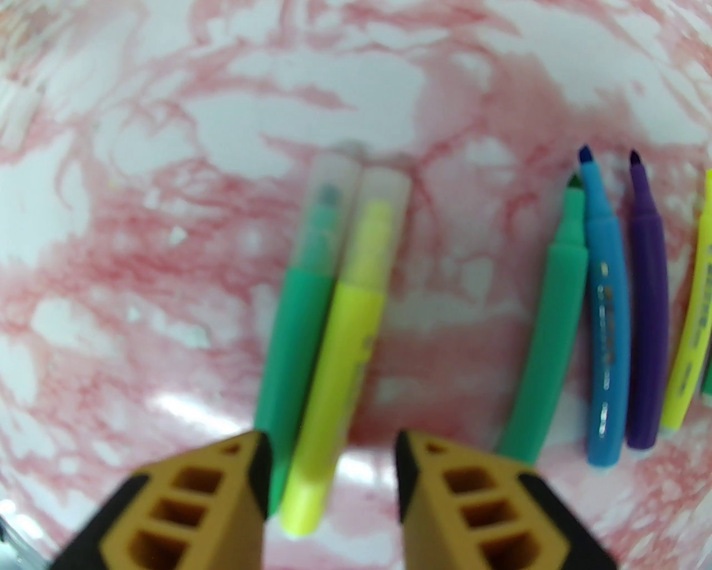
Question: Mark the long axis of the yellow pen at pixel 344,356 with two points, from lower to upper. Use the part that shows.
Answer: 292,535 and 390,168

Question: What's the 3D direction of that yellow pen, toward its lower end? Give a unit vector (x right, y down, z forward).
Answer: (-0.24, 0.97, -0.03)

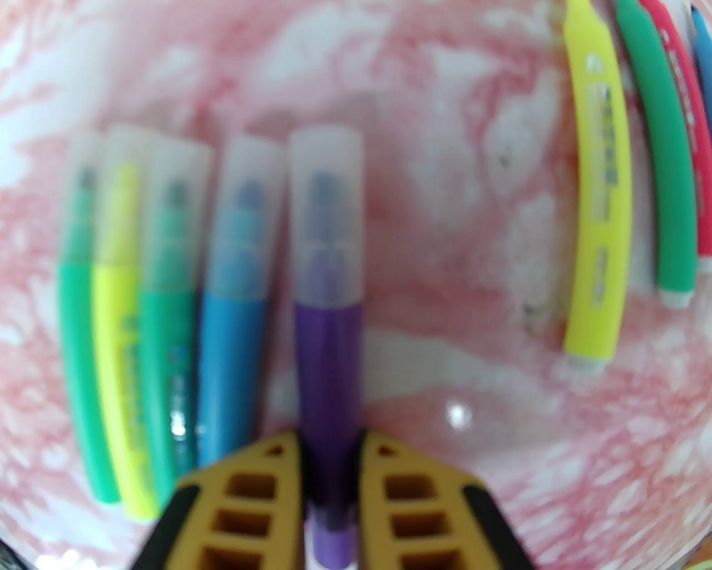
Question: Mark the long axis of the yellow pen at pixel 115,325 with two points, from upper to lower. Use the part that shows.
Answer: 131,125 and 146,519

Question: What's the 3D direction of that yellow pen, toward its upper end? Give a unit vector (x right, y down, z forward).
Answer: (0.09, -0.99, -0.10)

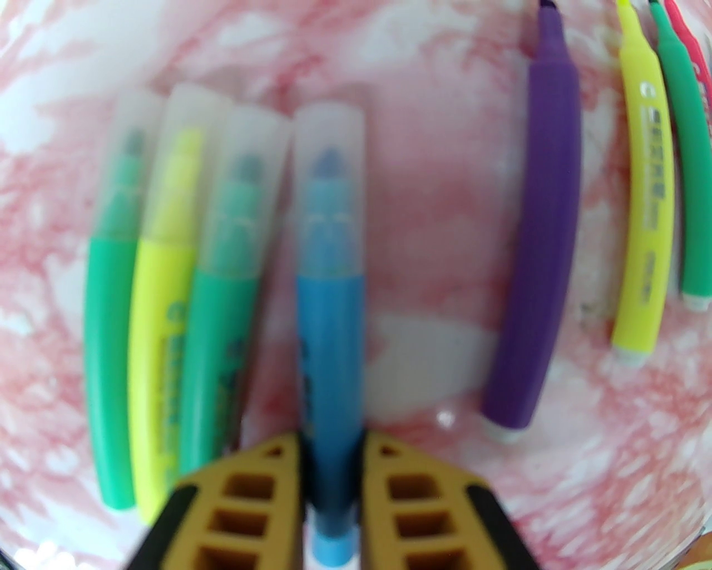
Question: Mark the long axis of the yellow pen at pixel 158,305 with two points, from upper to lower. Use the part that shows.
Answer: 204,87 and 157,523

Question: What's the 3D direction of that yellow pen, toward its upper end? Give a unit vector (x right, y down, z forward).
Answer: (0.20, -0.98, -0.08)

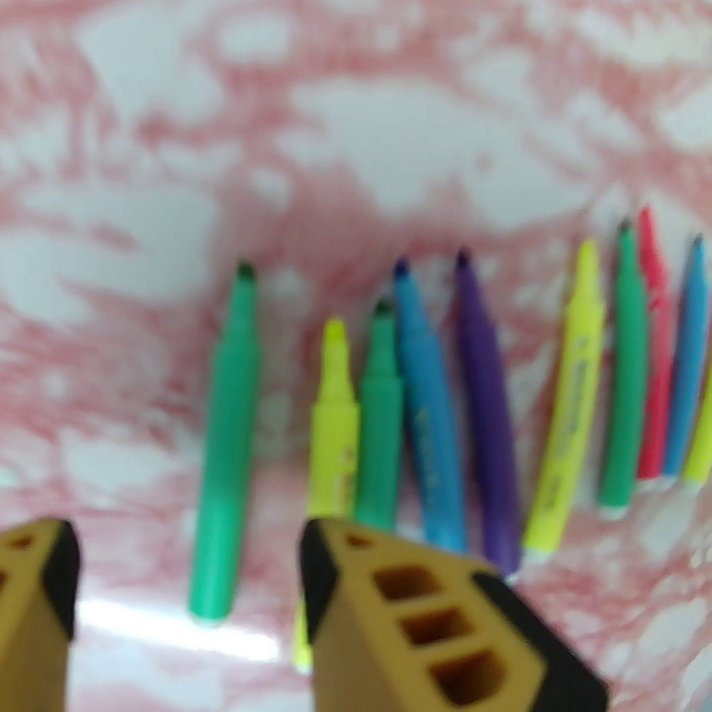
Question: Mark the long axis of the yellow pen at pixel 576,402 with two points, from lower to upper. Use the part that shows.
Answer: 537,559 and 588,240

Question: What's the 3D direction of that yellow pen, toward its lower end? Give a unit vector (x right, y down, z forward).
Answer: (-0.20, 0.97, -0.13)

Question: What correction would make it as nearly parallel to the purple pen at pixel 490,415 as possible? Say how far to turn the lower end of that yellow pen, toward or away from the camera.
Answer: Turn it 15 degrees away from the camera

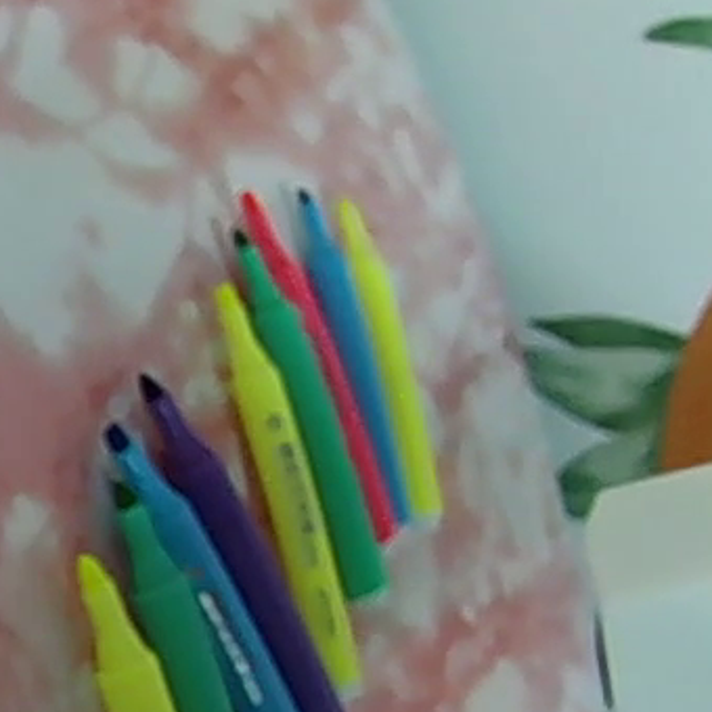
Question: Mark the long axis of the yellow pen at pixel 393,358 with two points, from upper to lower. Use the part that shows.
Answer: 345,200 and 431,519

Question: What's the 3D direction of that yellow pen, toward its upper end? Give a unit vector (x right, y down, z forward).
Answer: (-0.26, -0.94, 0.23)

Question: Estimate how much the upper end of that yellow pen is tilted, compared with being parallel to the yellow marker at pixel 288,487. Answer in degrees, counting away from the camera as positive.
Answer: 12

